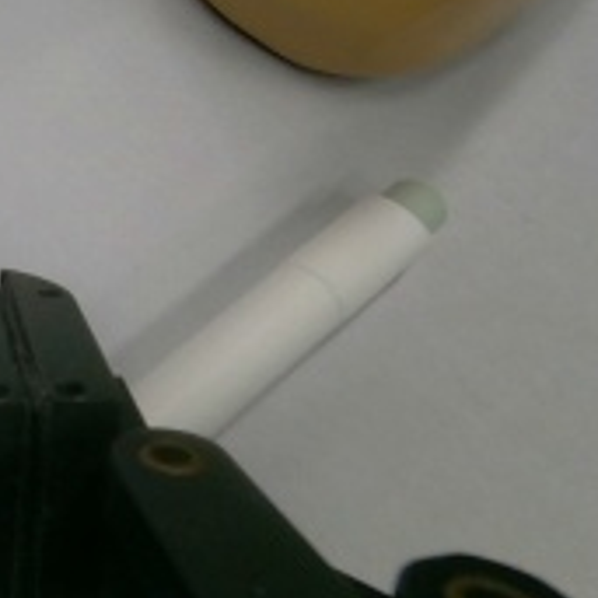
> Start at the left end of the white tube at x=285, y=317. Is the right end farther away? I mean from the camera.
Yep
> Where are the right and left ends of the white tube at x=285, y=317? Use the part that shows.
x=433, y=189 and x=155, y=429
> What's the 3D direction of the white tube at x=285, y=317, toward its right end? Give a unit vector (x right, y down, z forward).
(0.60, -0.57, 0.57)
